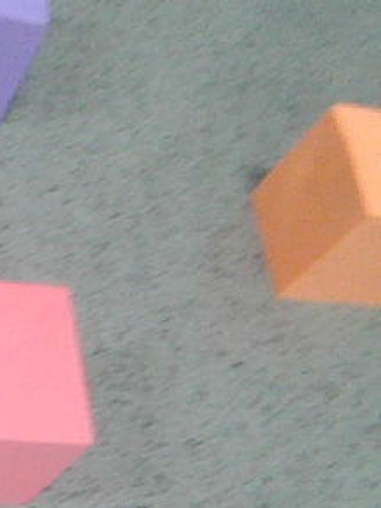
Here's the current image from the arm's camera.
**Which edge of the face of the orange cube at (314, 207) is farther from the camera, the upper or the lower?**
the upper edge

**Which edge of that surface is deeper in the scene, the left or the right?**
the left edge

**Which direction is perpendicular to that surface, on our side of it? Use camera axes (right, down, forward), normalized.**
(-0.87, -0.12, -0.47)

